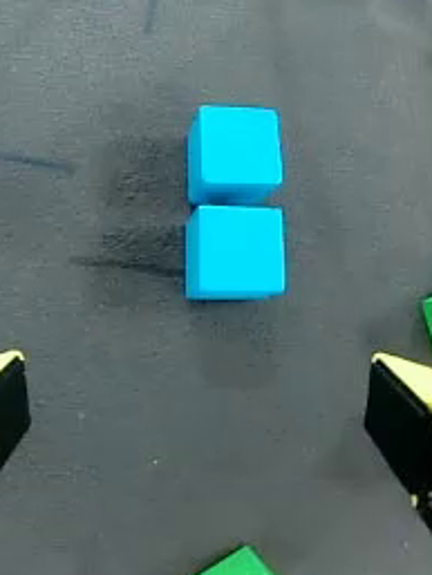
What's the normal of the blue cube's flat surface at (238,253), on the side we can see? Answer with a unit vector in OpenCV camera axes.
(0.22, -0.10, -0.97)
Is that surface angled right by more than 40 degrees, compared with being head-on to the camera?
no
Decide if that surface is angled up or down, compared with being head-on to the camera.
up
